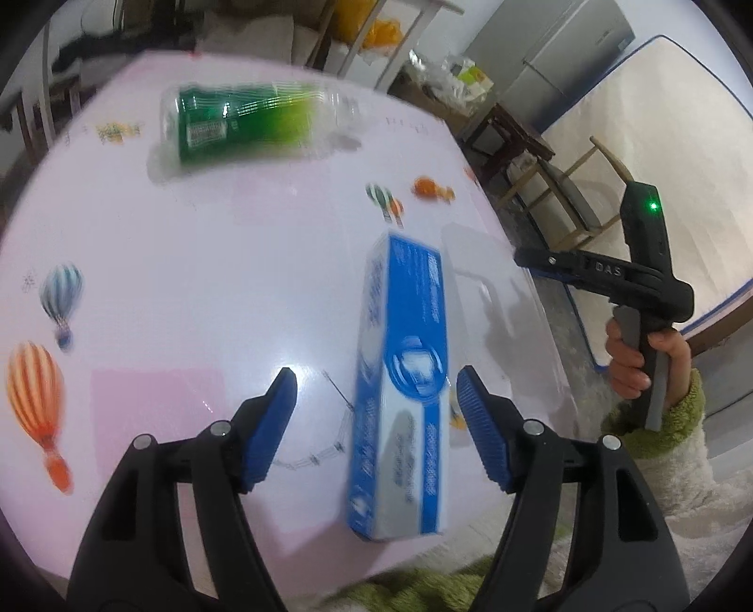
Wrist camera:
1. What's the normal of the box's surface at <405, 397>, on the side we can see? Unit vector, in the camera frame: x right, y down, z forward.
x=0.41, y=-0.44, z=-0.80
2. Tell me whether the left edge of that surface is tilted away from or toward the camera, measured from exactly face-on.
toward the camera
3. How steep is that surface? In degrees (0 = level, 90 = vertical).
1°
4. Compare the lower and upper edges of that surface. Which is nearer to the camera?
the lower edge
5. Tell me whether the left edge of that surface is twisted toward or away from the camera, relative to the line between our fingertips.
toward the camera
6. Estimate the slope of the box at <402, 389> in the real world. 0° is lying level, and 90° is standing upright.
0°
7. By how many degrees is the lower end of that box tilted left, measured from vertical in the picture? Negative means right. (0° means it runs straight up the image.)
2
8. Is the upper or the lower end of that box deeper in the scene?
the upper end
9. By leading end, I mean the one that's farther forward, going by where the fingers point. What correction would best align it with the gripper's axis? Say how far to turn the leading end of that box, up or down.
turn it down by 43°
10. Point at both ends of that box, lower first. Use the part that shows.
<393, 540> and <405, 234>
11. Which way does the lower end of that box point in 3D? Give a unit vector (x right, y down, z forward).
x=-0.07, y=0.86, z=-0.51
